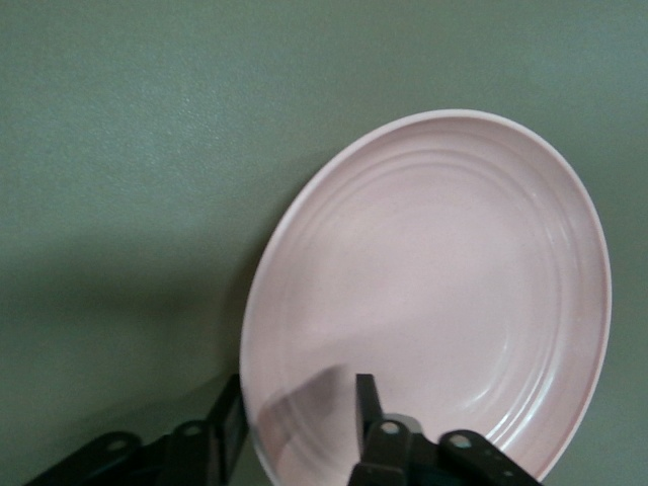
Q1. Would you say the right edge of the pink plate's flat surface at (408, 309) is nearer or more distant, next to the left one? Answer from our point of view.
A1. more distant

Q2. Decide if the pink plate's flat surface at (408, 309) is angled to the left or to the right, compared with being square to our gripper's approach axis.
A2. right

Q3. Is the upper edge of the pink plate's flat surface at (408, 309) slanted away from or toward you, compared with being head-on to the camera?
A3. toward

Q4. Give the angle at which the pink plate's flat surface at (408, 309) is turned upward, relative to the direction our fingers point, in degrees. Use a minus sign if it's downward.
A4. -3

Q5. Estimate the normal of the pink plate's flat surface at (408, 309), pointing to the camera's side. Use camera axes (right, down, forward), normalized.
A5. [0.42, 0.11, -0.90]

